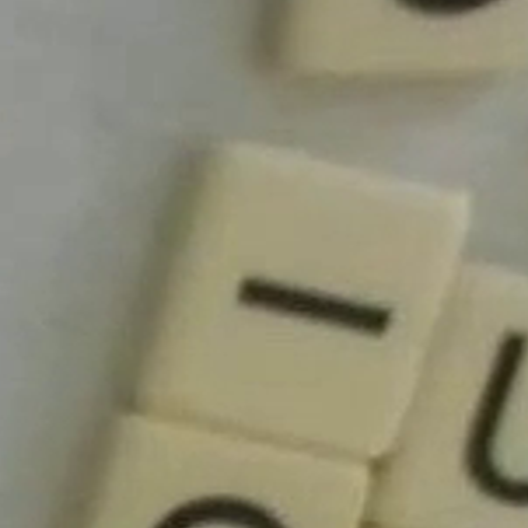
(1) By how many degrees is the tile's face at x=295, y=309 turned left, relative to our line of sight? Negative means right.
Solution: -23
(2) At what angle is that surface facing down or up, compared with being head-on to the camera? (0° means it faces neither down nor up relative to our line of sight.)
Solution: 5 degrees down.
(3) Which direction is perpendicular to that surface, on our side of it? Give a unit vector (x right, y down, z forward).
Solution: x=0.37, y=0.07, z=-0.93
